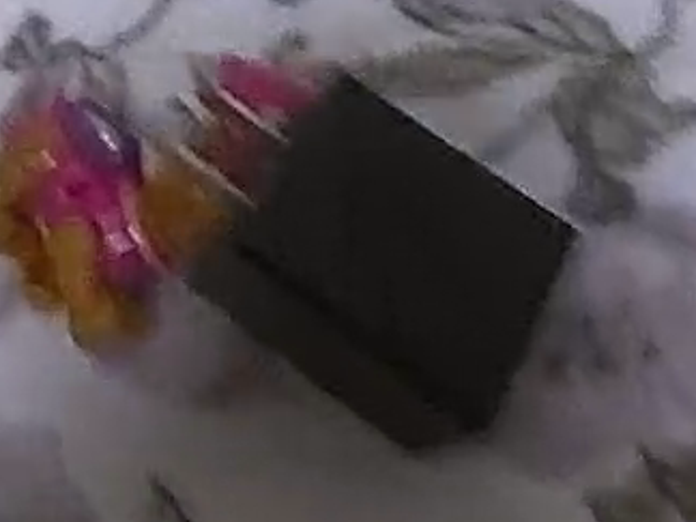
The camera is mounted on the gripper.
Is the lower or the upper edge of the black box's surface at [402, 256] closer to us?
lower
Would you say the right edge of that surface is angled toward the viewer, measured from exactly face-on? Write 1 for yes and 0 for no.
0
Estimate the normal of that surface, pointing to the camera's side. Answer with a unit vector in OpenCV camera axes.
[0.33, -0.28, -0.90]
